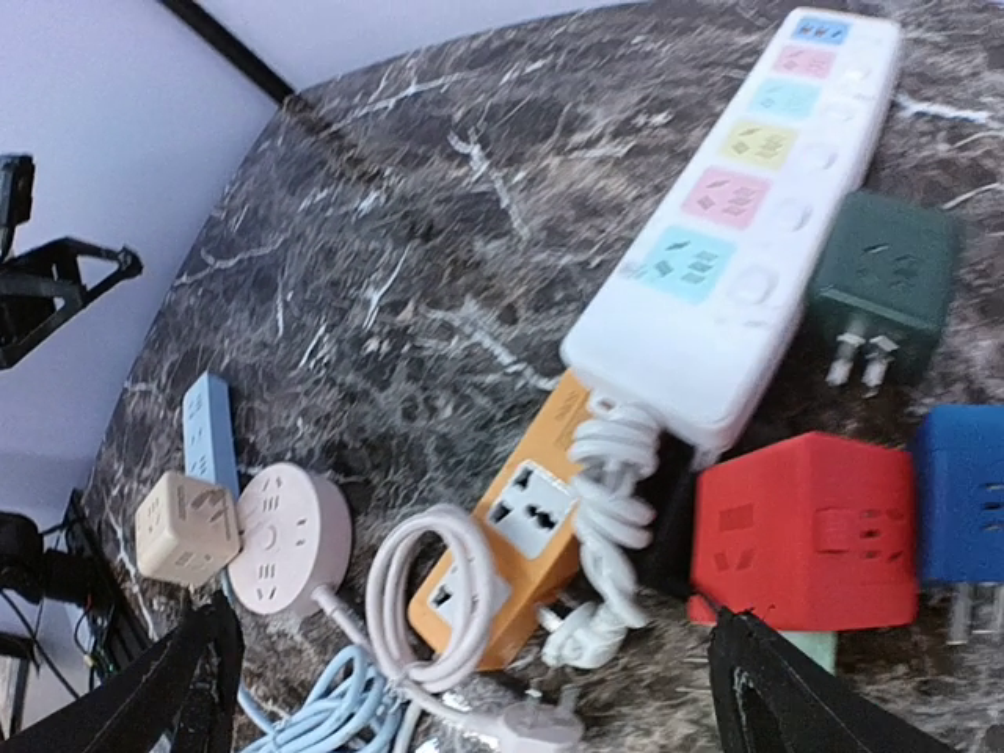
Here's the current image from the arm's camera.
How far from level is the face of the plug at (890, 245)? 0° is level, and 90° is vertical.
3 degrees

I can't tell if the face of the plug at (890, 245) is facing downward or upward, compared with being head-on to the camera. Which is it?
up

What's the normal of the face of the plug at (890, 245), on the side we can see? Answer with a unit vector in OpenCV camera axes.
[-0.53, -0.38, -0.76]

